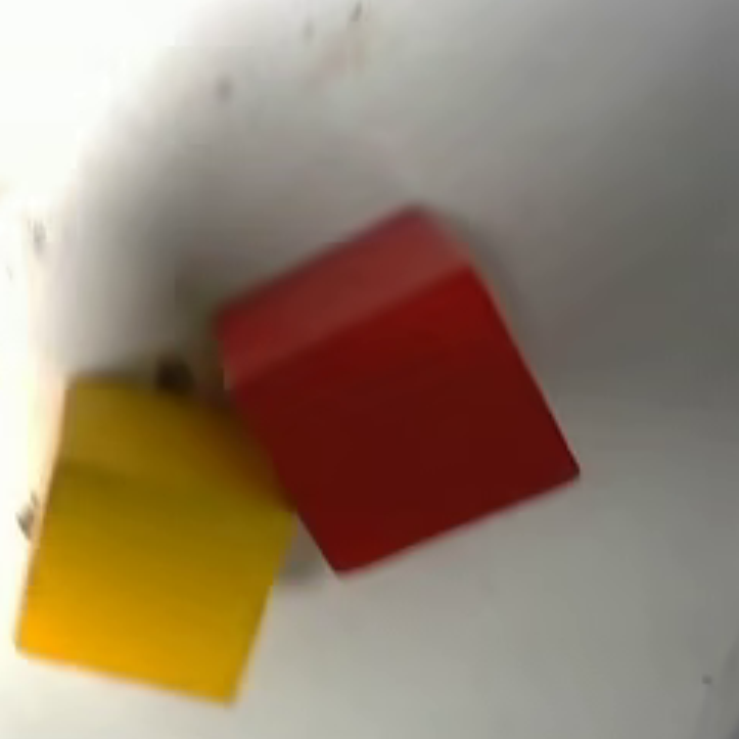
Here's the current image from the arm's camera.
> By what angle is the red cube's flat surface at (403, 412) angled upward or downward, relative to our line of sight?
downward by 25 degrees
